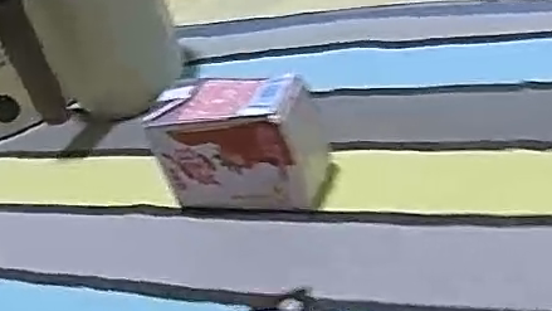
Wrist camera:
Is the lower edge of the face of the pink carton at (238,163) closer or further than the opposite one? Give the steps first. Normal (right, down, forward): (-0.34, 0.57, -0.75)
Result: Further
